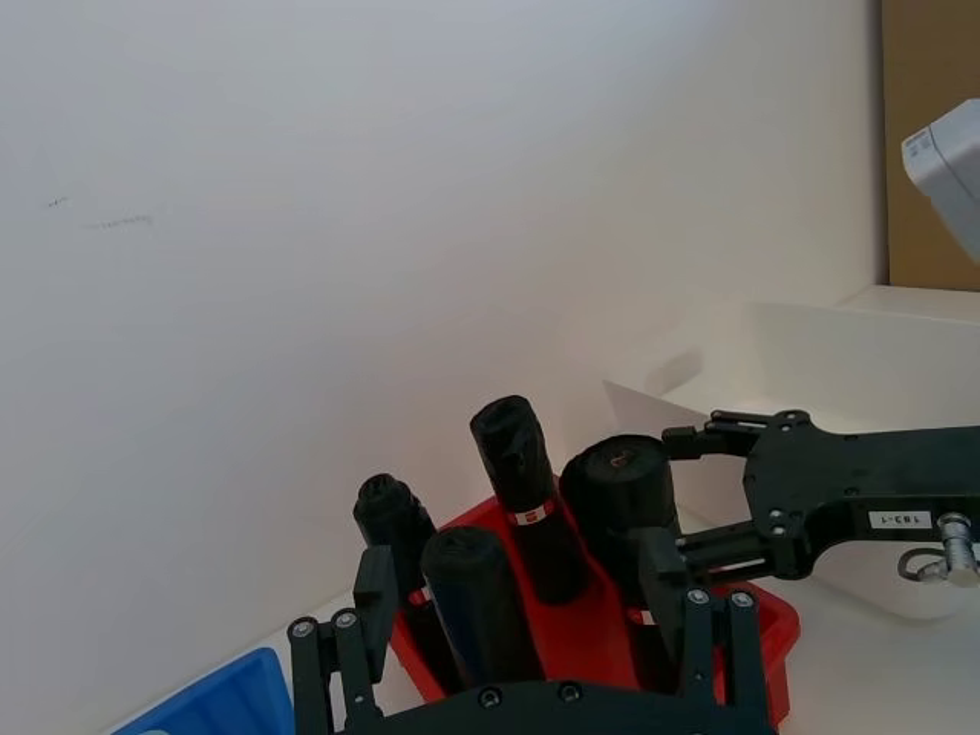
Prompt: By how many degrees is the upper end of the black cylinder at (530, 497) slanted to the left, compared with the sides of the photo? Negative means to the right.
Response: 19

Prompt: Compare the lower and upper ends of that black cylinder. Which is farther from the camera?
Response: the lower end

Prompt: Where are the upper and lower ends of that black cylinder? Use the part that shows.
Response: (496, 400) and (566, 601)

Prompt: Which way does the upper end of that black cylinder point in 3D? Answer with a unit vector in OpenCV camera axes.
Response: [-0.30, -0.88, -0.37]

